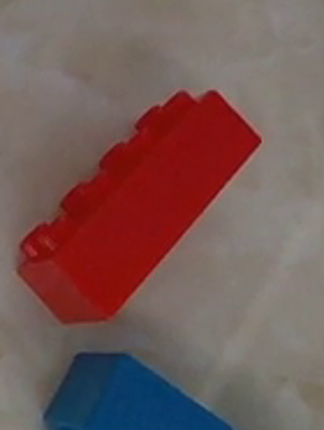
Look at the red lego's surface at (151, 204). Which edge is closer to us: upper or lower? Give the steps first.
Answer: Normal (right, down, forward): (0.39, -0.15, -0.91)
Result: the lower edge
